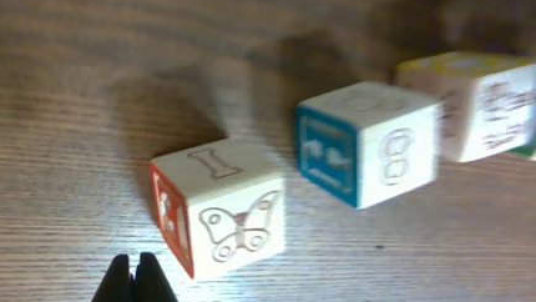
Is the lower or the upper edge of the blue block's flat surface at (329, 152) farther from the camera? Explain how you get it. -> Normal (right, down, forward): [-0.82, 0.27, -0.50]
Result: lower
